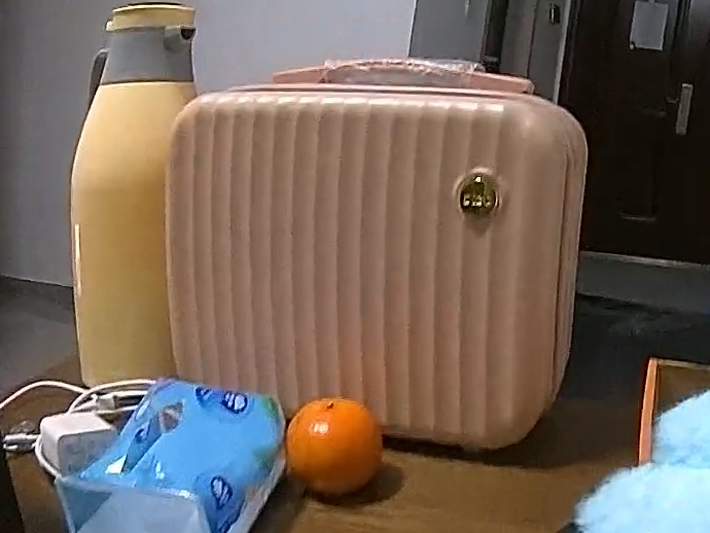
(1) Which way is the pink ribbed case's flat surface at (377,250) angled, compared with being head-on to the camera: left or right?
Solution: left
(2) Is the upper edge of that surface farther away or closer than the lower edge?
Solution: closer
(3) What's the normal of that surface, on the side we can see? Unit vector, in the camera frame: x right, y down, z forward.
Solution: [-0.42, 0.20, -0.89]
